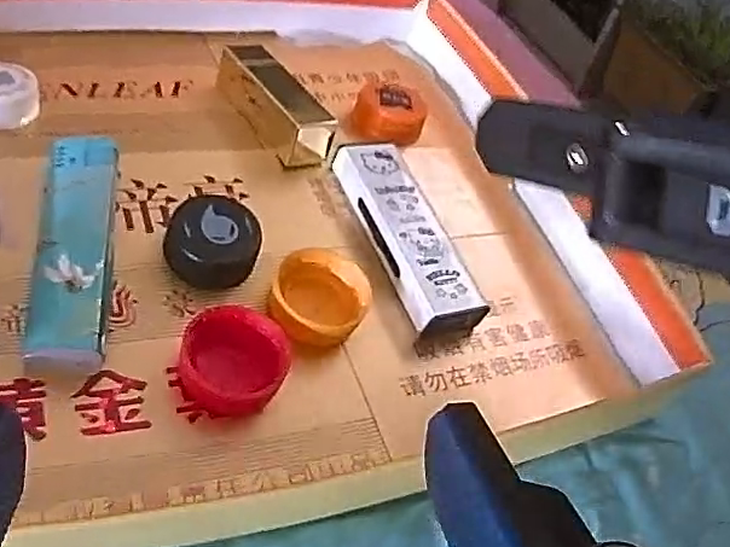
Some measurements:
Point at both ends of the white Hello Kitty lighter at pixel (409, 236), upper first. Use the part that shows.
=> (356, 136) and (459, 336)
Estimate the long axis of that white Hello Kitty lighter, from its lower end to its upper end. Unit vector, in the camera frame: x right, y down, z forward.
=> [-0.36, -0.80, 0.48]
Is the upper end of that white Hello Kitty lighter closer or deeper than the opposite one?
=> deeper
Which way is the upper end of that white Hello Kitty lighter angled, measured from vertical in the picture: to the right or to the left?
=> left
